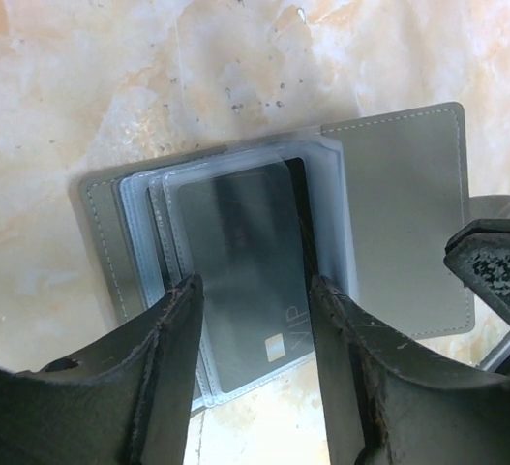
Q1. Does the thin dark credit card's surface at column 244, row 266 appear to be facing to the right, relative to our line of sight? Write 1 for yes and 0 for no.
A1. 1

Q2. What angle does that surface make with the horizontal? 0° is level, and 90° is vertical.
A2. 17 deg

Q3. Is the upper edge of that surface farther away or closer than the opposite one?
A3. closer

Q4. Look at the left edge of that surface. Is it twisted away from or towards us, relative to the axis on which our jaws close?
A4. towards us

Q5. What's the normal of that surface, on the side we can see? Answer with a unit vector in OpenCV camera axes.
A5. [0.25, 0.20, -0.95]

